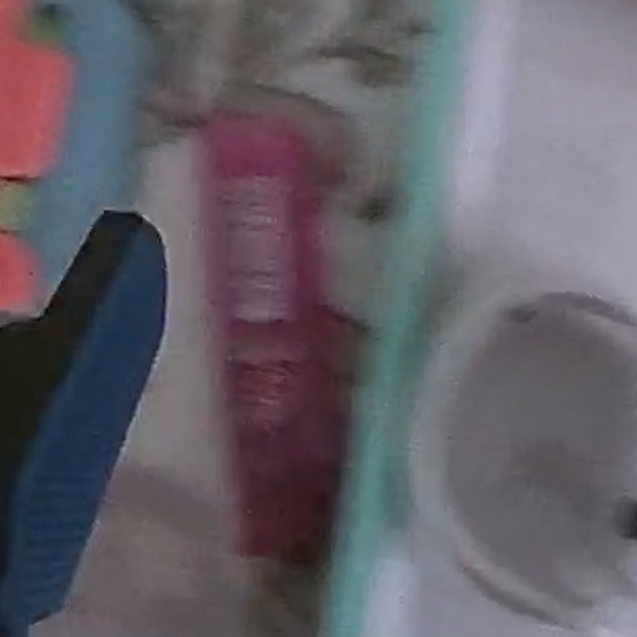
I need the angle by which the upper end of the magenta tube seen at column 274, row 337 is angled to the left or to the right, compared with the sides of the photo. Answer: Left by 5 deg.
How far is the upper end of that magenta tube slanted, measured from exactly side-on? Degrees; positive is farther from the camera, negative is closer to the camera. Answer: 7
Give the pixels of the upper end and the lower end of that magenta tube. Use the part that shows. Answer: column 259, row 111 and column 295, row 561
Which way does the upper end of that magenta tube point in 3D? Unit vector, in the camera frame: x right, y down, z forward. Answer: (-0.08, -0.99, 0.14)
